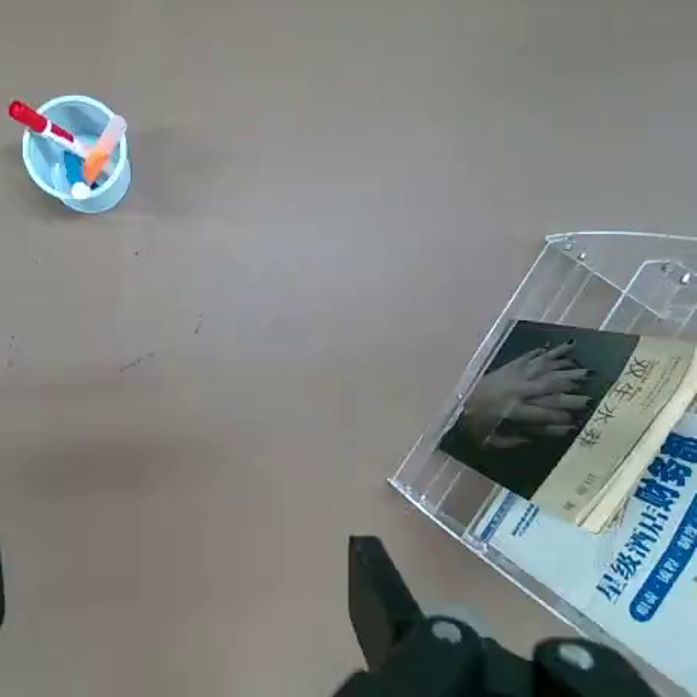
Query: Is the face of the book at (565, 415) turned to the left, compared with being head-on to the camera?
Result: Yes.
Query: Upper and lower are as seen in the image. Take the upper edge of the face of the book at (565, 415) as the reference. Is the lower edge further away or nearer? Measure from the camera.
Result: Nearer.
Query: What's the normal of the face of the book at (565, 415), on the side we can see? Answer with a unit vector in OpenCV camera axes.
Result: x=-0.77, y=-0.52, z=-0.36
